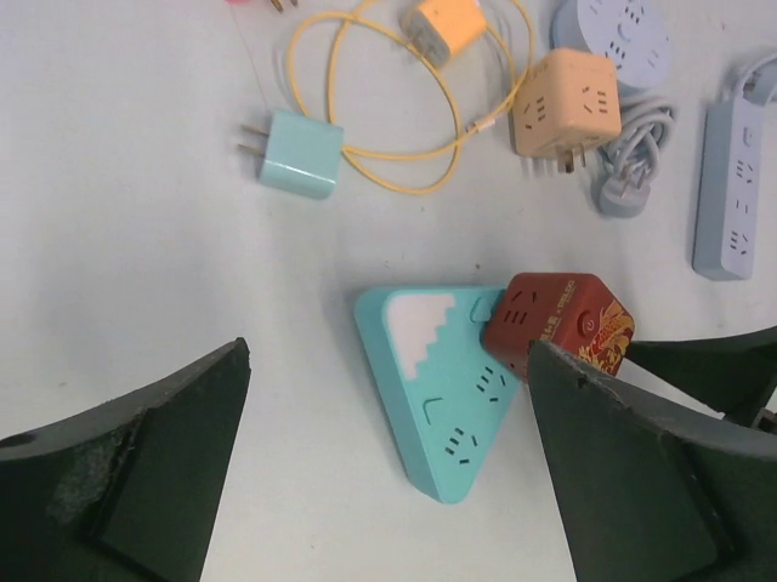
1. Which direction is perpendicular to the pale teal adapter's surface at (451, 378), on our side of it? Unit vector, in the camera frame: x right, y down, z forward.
[0.52, -0.05, -0.85]
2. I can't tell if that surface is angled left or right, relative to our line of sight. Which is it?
Right.
